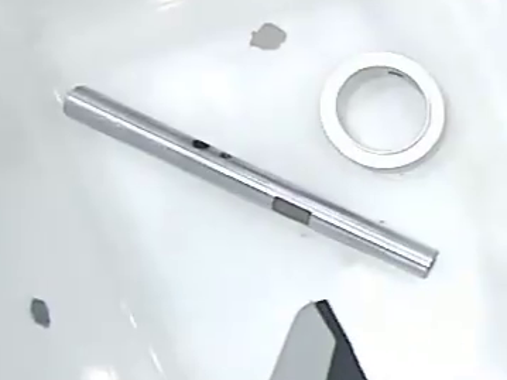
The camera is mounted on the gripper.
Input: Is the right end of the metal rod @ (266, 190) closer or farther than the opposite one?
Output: closer
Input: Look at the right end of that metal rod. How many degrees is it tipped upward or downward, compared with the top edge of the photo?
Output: down by 25°
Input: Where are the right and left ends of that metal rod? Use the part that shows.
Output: (431, 267) and (65, 94)
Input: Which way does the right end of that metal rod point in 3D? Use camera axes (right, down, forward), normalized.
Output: (0.84, 0.46, -0.29)
